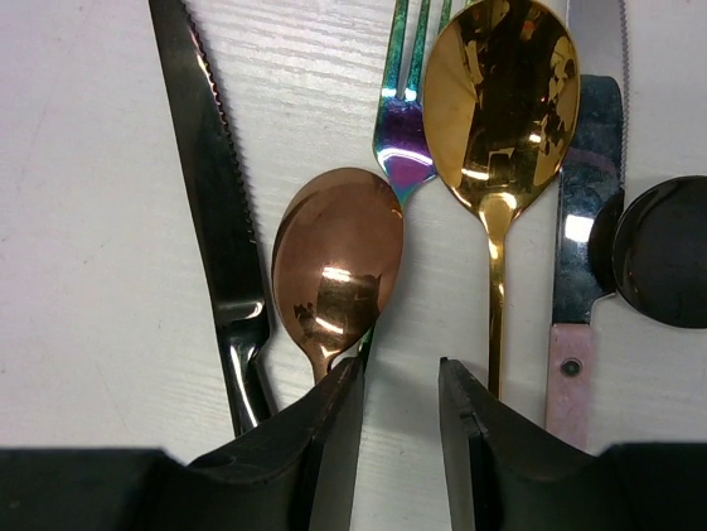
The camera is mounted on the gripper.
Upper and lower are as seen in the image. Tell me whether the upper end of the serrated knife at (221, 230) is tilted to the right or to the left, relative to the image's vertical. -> To the left.
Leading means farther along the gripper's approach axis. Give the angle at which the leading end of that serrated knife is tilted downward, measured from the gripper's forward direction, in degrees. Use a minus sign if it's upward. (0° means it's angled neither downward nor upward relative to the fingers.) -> -49
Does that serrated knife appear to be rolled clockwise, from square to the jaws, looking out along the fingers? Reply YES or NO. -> NO
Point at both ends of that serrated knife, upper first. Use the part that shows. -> (177, 0) and (260, 428)
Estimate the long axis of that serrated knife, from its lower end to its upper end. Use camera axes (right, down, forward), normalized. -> (-0.16, -0.99, -0.05)
